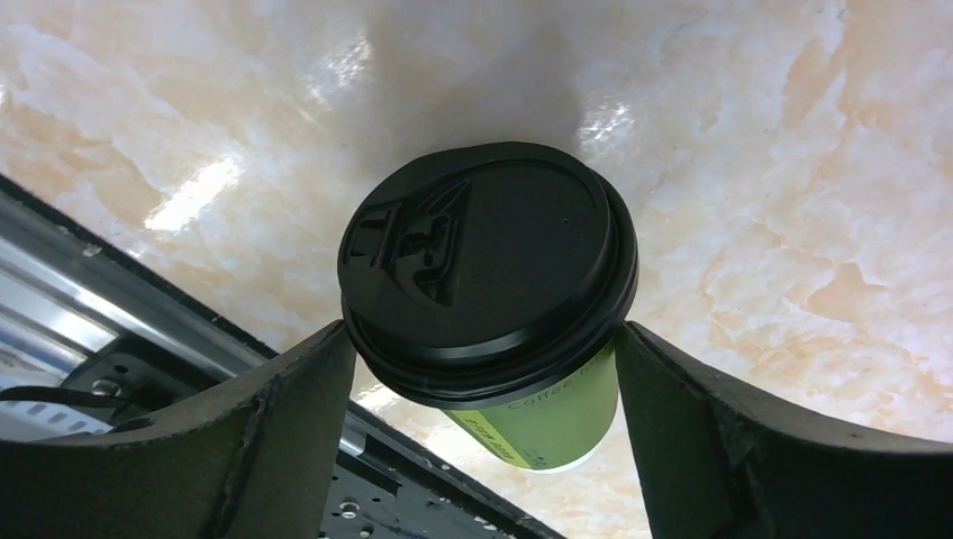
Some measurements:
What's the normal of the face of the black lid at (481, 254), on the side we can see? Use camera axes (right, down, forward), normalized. [-0.24, -0.61, -0.76]
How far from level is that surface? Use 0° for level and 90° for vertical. 80 degrees
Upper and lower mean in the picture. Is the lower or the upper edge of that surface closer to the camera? the lower edge
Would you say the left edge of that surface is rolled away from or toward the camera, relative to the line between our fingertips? away from the camera
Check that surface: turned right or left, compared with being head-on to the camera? left
